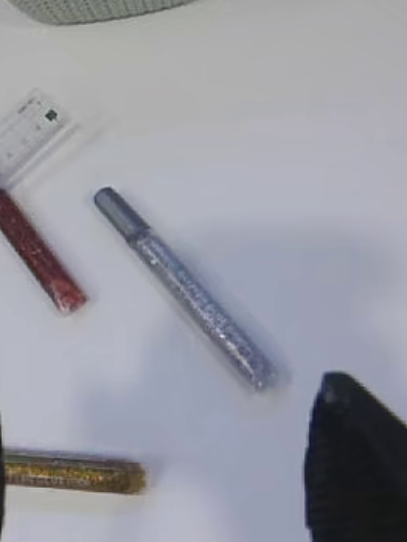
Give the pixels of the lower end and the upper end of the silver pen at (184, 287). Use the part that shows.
(271, 386) and (99, 190)
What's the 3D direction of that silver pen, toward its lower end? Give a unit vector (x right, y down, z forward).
(0.63, 0.70, -0.33)
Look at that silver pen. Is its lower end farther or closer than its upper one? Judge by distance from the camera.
closer
